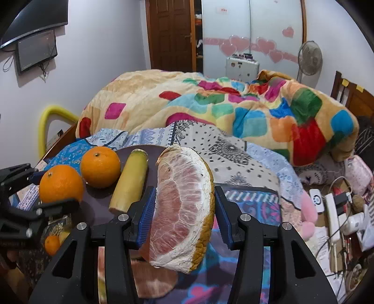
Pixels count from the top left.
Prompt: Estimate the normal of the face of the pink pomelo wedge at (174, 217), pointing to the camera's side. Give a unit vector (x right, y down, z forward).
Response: (-0.46, -0.54, -0.70)

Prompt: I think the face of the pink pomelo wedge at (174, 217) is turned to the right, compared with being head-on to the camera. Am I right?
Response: no

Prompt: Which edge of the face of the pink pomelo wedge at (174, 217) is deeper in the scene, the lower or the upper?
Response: the upper edge

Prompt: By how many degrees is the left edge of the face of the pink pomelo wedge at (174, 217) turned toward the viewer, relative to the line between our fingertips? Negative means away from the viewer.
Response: -29

